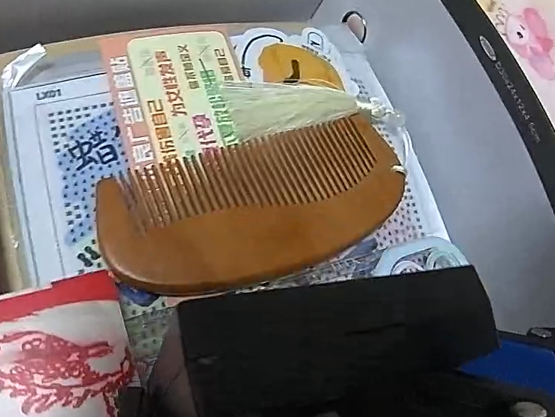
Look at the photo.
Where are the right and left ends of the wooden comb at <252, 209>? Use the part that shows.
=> <401, 163> and <103, 259>
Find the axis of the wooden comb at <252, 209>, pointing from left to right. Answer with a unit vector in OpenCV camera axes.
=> [0.85, -0.28, 0.44]
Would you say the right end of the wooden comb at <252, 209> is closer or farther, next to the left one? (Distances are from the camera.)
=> farther
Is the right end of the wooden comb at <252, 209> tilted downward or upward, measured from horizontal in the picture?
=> upward
